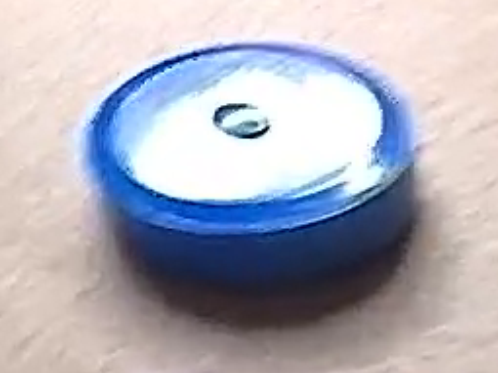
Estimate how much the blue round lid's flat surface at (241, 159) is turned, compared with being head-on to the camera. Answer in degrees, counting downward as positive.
-49

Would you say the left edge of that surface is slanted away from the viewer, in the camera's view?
Yes

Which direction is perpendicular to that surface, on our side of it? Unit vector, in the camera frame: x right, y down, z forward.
(-0.16, -0.73, -0.66)

